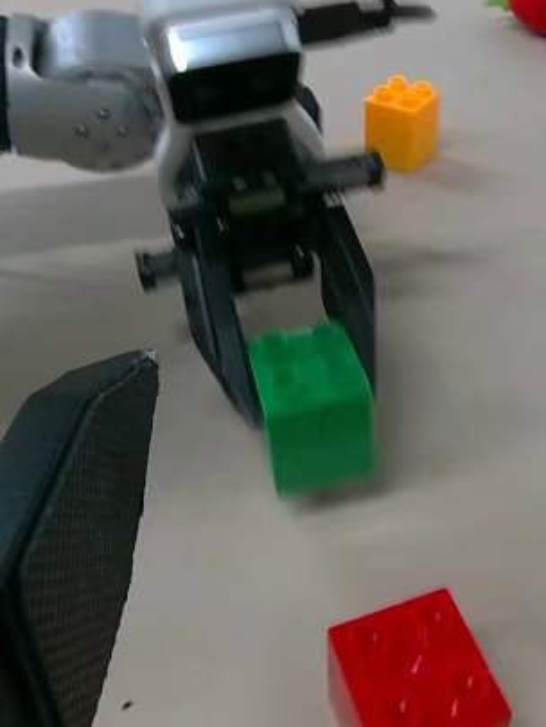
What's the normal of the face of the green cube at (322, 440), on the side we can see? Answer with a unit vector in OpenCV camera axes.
[0.21, 0.58, -0.79]
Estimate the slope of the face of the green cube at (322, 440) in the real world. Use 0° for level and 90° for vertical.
83 degrees
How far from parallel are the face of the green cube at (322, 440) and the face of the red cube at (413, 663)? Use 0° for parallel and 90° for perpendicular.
84 degrees
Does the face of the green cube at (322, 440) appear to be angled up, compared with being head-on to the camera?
no
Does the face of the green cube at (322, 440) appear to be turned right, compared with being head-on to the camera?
yes
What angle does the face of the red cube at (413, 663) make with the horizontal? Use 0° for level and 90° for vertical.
4 degrees
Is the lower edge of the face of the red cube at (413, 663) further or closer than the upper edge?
closer
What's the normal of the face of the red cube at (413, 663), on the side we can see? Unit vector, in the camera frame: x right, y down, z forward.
[-0.12, -0.71, -0.70]
